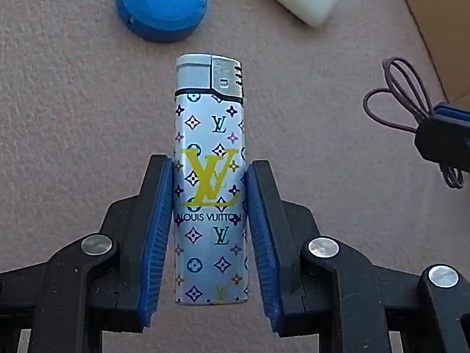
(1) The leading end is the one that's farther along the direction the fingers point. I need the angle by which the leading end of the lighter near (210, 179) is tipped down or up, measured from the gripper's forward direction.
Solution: 49 degrees up
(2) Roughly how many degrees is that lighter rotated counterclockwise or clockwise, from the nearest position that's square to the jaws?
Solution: 1 degree counterclockwise
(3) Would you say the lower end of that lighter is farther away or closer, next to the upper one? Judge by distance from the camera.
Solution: closer
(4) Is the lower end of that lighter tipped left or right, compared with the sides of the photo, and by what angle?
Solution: 1 degree right
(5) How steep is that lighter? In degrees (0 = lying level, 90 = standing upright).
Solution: 3 degrees
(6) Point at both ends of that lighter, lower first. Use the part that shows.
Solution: (213, 304) and (208, 54)
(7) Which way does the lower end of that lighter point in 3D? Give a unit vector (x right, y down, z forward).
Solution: (0.04, 0.99, -0.17)
